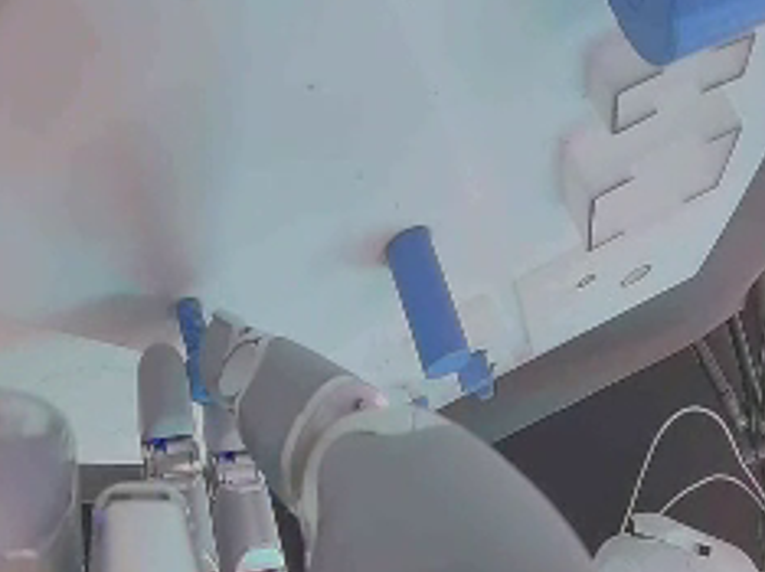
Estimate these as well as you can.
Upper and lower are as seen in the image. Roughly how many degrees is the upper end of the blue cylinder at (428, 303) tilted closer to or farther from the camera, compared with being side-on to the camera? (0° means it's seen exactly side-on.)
farther by 29°

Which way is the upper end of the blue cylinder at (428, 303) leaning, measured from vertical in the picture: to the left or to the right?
left

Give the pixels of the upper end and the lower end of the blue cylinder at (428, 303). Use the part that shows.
(404, 231) and (449, 375)

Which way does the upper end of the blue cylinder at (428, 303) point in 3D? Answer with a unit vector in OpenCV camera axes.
x=-0.28, y=-0.80, z=0.52

